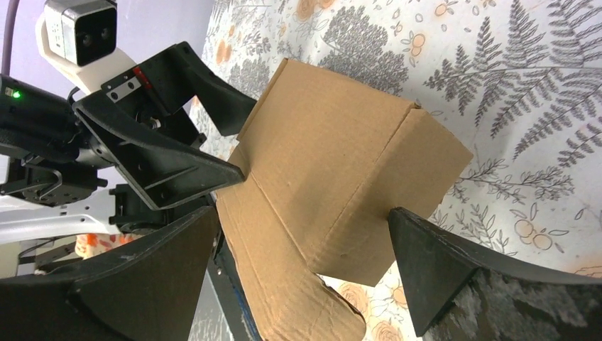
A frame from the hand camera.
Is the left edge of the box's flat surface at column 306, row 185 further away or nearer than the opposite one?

further away

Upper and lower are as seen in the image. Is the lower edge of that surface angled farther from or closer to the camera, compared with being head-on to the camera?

closer

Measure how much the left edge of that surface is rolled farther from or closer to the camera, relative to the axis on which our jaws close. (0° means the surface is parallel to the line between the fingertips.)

farther by 49°

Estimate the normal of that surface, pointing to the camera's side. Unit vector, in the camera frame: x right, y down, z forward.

x=-0.77, y=-0.36, z=-0.53

